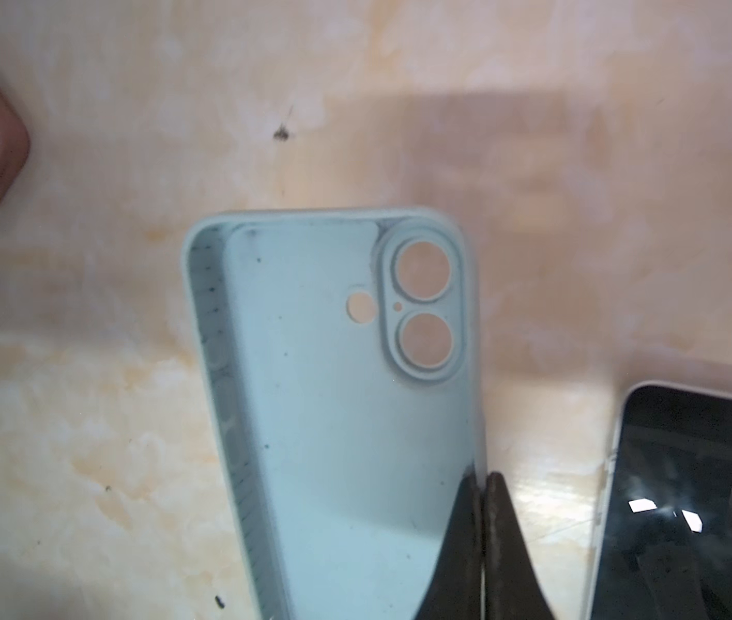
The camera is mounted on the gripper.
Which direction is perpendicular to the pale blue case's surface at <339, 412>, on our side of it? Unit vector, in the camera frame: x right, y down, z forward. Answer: [-0.41, 0.22, -0.88]
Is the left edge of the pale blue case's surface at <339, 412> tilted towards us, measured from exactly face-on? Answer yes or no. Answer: No.
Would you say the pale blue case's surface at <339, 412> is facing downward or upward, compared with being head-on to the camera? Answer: Down.
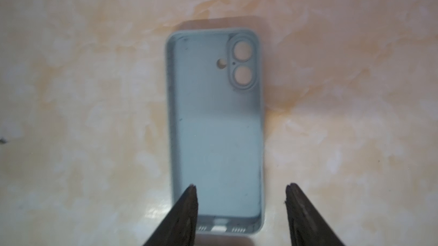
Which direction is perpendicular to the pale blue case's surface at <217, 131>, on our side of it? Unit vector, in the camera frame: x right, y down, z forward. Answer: [-0.20, 0.22, -0.95]
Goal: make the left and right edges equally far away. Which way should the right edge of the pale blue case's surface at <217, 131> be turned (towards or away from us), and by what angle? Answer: Turn it 12 deg away from us.
